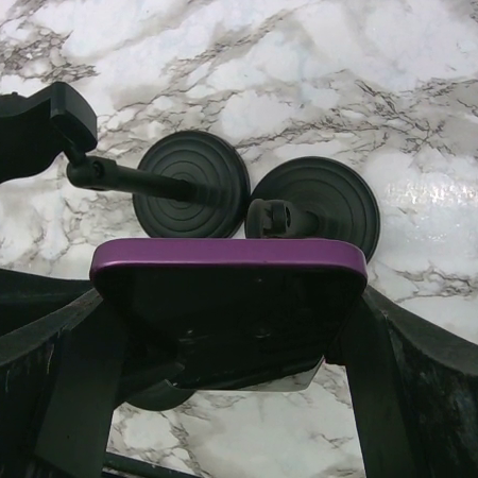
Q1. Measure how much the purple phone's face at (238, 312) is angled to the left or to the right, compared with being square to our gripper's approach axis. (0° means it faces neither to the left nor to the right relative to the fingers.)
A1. 1° left.

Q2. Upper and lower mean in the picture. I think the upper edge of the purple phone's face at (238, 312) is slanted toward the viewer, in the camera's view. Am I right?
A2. Yes.

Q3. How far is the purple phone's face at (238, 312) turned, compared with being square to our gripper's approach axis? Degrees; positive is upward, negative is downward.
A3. -6

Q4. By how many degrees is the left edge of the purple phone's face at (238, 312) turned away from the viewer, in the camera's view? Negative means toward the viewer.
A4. 3

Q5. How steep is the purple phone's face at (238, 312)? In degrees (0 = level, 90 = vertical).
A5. 58°.

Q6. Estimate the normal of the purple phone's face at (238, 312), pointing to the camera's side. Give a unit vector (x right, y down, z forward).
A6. [-0.02, 0.84, -0.54]

